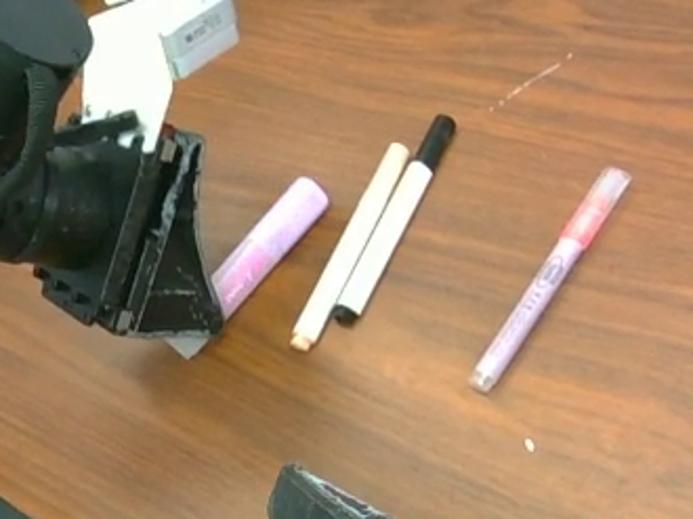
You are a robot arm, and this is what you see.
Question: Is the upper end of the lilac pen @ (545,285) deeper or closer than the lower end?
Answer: deeper

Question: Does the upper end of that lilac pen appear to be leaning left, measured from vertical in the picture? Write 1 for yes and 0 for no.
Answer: 0

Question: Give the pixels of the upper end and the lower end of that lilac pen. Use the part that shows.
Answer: (621,170) and (476,390)

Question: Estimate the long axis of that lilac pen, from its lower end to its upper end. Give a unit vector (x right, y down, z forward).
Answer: (0.50, -0.81, 0.30)

